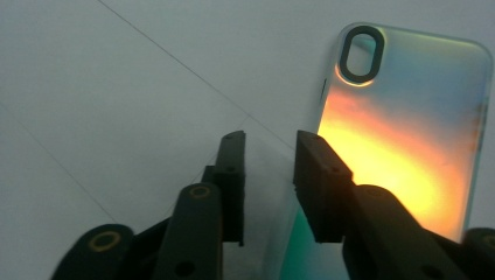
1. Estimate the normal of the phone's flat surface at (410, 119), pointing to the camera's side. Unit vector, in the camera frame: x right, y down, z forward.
x=-0.04, y=-0.20, z=-0.98
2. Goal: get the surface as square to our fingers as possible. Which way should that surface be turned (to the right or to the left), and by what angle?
turn it 4° to the right
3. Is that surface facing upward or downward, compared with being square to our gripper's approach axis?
upward
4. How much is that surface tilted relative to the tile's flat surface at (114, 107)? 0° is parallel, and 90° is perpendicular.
4°
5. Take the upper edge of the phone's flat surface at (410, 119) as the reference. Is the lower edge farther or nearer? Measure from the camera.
nearer
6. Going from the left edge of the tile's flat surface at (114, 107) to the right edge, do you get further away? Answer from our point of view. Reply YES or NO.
NO
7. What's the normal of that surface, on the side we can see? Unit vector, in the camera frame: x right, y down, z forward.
x=-0.11, y=-0.18, z=-0.98
